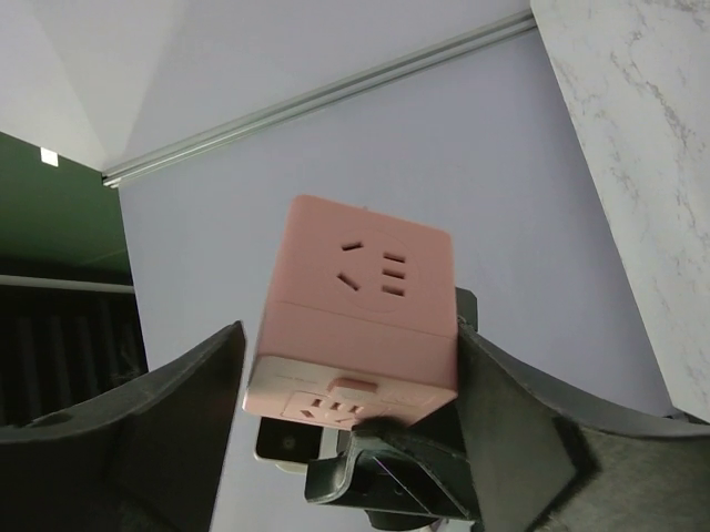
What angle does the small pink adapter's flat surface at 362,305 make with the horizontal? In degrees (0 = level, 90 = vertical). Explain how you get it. Normal (right, down, forward): (0.26, -0.50, -0.83)
Up: (-0.94, 0.27, 0.20)
Result: 57 deg.
